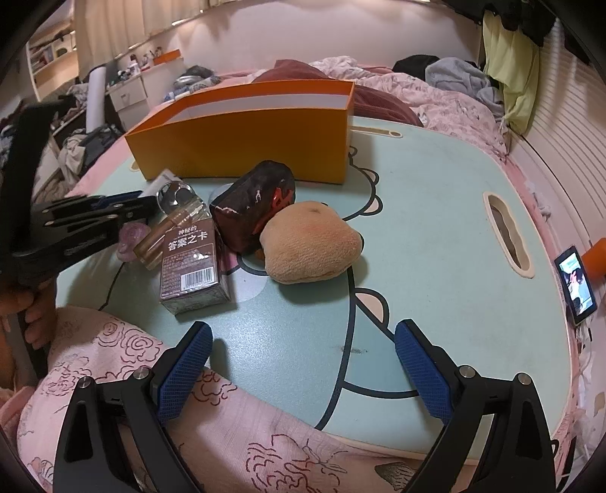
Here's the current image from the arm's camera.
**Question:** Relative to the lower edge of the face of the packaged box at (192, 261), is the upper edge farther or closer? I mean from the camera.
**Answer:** Farther.

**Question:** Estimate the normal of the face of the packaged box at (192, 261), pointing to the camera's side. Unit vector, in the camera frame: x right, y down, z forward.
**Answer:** x=-0.06, y=-0.59, z=-0.80

